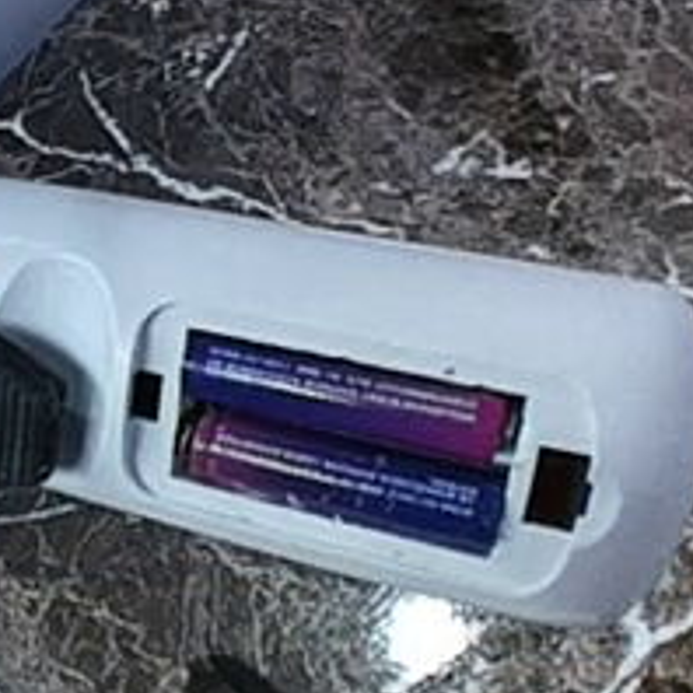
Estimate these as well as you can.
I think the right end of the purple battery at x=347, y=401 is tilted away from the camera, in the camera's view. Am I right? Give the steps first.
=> Ends: right x=513, y=435; left x=182, y=366
Axis, left to right (right, down, forward): [0.97, 0.19, -0.17]
Result: no
